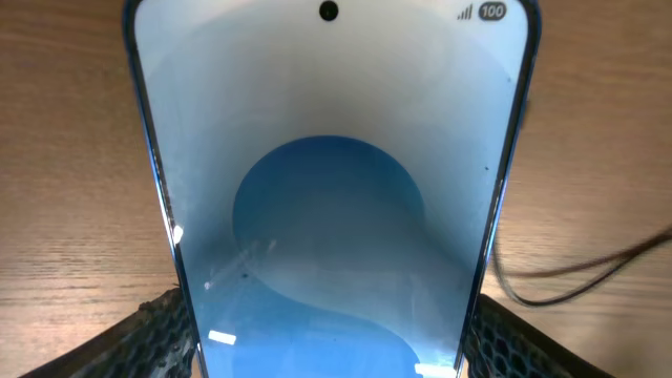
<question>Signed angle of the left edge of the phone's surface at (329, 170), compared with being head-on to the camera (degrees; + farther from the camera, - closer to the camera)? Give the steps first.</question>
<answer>Normal (right, down, forward): x=-0.04, y=0.37, z=-0.93
Result: 4</answer>
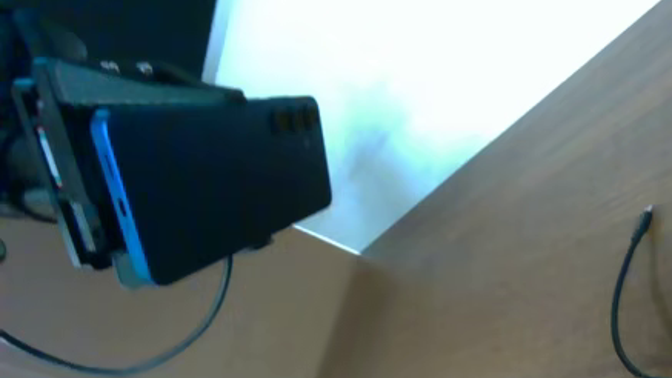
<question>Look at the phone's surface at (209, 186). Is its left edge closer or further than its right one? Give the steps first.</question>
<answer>Normal (right, down, forward): x=0.84, y=-0.05, z=-0.53
Result: closer</answer>
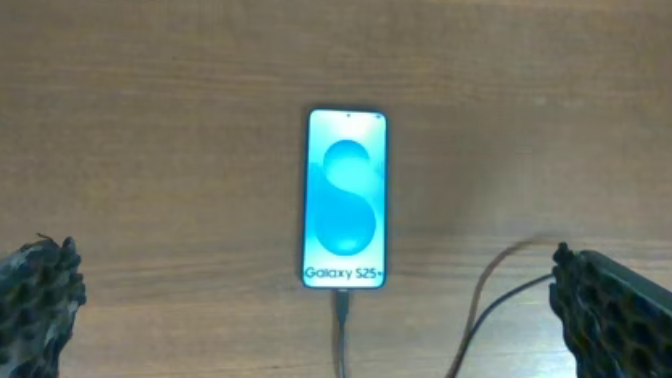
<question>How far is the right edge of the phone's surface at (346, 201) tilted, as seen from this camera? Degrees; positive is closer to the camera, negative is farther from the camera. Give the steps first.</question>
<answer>Normal (right, down, forward): x=0.16, y=-0.01, z=-0.99
Result: -10</answer>
